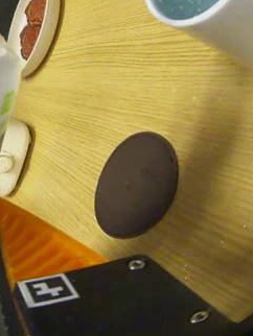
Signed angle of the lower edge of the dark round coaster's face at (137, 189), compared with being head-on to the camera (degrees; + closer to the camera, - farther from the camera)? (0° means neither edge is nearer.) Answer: 2
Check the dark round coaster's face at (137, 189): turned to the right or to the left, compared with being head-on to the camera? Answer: left
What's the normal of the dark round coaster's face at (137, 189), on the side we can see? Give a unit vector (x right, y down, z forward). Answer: (-0.75, -0.06, -0.66)
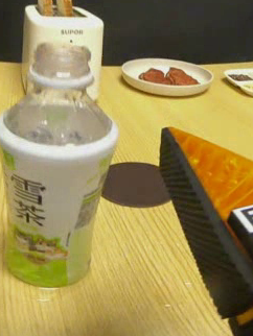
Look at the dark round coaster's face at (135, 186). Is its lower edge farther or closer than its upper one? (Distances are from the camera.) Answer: closer
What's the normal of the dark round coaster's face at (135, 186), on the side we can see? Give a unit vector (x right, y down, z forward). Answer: (0.08, -0.78, -0.63)
